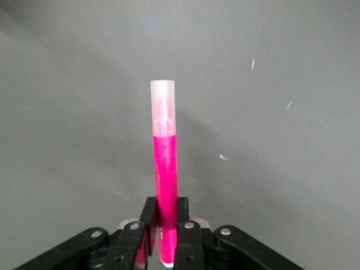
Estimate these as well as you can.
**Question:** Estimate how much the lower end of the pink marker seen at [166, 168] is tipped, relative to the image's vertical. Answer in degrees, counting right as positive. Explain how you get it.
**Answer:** Ends: lower [169, 267]; upper [163, 80]
Result: 2

